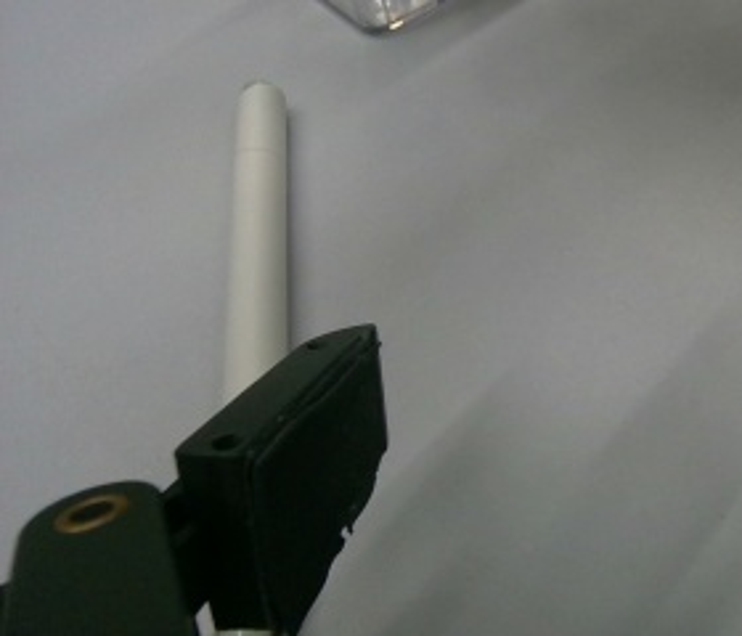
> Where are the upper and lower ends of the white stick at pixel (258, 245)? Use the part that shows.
(264, 83) and (252, 400)
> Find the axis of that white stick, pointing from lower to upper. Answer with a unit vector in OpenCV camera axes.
x=-0.05, y=-0.88, z=0.46
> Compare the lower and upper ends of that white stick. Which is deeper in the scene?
The upper end
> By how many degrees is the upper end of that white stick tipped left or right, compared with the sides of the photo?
Right by 2°
